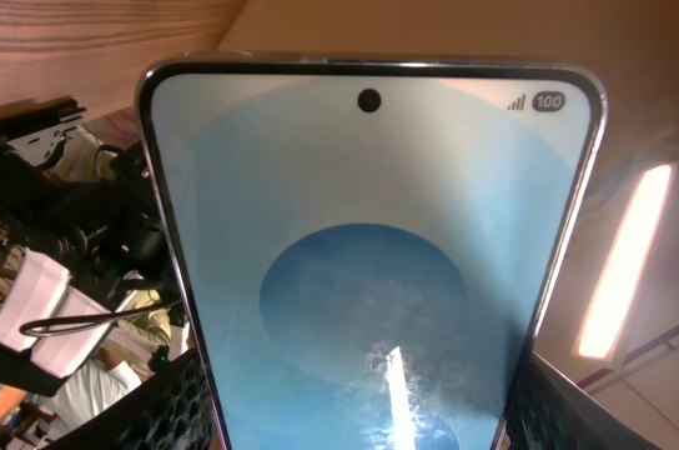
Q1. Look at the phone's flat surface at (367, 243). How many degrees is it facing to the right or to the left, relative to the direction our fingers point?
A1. 0 deg

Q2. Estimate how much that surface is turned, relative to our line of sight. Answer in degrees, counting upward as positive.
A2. -28

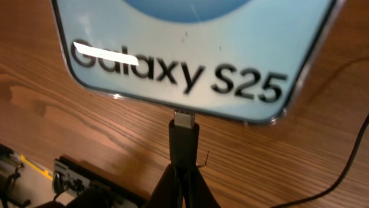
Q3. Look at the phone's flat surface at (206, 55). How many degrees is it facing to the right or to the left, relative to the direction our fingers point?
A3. To the left by 10 deg

